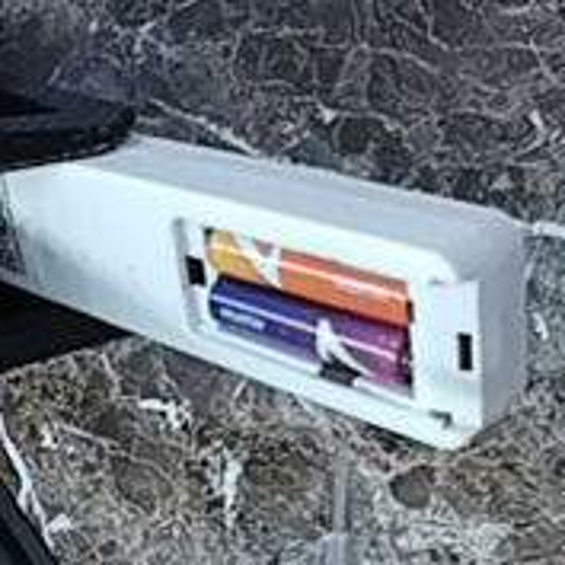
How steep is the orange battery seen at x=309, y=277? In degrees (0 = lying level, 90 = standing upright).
4°
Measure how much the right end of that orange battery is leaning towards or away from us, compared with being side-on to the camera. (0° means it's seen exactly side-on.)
36° towards
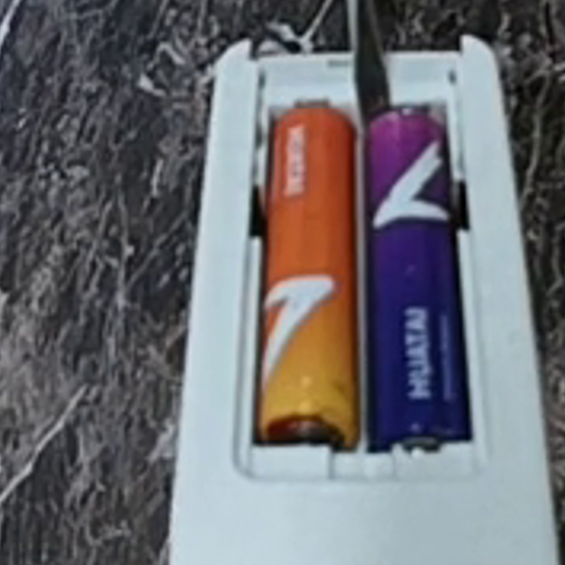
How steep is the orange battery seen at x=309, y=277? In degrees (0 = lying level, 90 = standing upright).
9°
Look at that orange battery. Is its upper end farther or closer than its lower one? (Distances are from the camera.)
farther
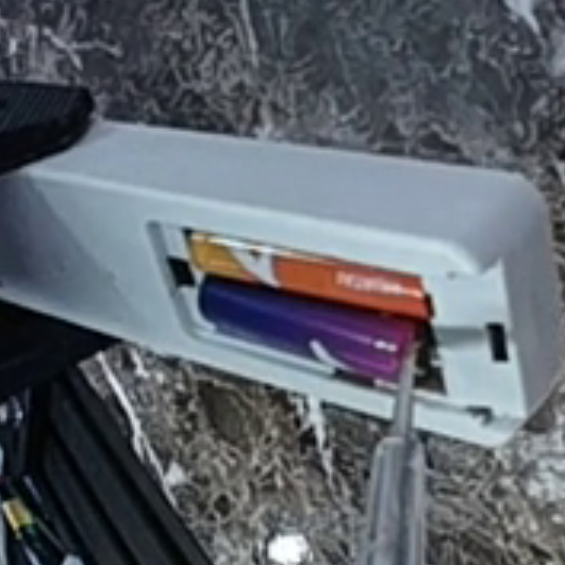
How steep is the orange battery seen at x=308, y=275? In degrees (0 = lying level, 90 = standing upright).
19°
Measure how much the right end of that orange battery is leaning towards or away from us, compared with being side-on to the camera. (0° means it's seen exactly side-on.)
37° towards
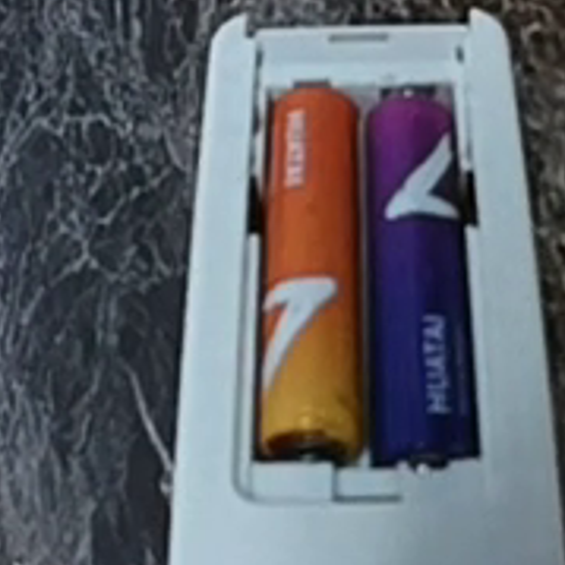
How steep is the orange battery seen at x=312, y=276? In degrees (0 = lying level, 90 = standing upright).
25°
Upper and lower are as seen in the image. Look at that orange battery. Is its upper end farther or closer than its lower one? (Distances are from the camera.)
farther
